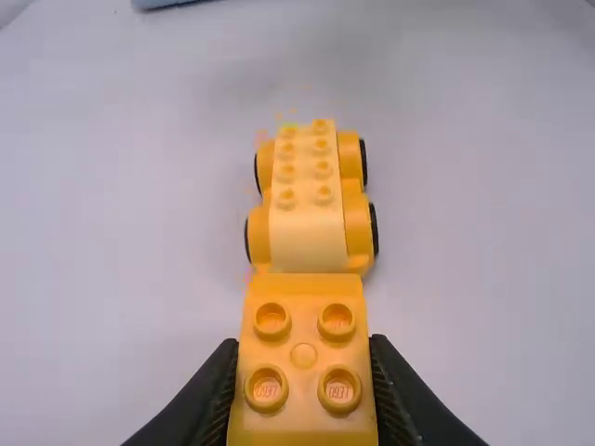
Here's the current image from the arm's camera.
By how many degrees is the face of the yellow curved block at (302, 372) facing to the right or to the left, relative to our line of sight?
to the left by 1°
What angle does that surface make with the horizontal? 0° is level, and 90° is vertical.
7°
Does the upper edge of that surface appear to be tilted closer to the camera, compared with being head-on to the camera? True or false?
false
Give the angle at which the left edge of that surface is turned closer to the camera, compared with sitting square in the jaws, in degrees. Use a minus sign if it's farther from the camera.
-1
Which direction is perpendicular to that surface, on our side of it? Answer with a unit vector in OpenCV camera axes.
(-0.03, -0.64, -0.77)
